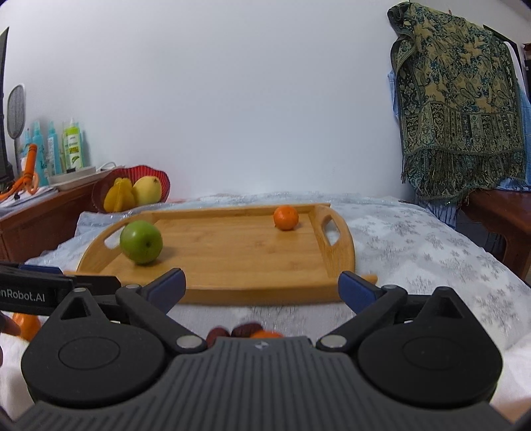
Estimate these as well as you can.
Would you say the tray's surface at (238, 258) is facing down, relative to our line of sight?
No

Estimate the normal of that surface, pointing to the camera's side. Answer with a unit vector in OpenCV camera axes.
[-0.06, -0.94, -0.34]

